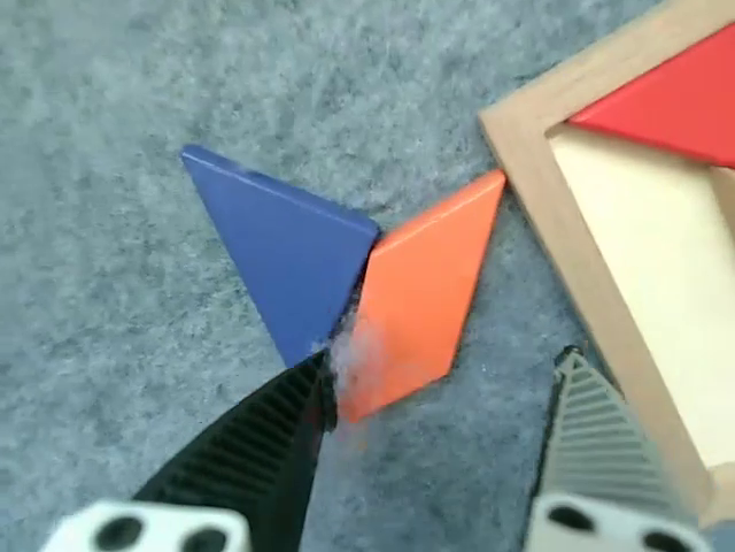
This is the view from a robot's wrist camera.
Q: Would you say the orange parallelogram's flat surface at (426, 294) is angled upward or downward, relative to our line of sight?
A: down
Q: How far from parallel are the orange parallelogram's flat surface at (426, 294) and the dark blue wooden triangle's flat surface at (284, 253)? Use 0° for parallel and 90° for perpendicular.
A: 2 deg
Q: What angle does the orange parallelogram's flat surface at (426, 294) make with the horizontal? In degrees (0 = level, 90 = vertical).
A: 2 deg
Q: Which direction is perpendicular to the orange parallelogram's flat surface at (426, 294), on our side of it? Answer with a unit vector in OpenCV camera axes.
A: x=-0.05, y=0.33, z=-0.94
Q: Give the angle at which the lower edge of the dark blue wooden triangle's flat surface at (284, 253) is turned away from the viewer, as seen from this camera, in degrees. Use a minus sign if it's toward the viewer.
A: 17
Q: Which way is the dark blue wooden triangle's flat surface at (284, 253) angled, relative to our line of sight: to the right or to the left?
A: left
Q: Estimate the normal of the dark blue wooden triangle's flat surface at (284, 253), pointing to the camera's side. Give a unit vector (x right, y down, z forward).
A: x=-0.08, y=0.32, z=-0.94
